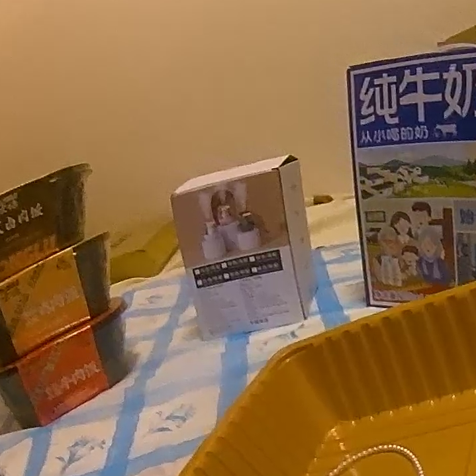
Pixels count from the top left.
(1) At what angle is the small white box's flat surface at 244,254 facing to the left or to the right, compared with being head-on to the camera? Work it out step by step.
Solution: Normal (right, down, forward): [-0.28, 0.20, -0.94]
Result: 16 degrees to the left
